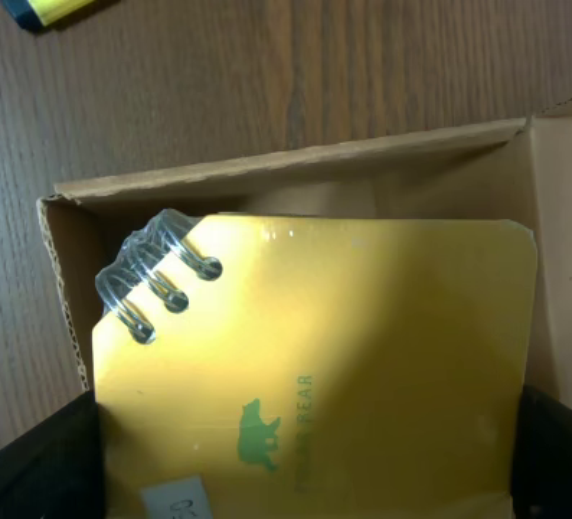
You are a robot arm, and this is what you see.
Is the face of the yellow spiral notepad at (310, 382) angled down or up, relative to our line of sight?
Down
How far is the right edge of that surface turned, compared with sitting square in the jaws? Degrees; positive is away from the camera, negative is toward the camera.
4
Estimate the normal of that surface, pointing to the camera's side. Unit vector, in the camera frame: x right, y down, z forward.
[0.02, 0.10, -0.99]
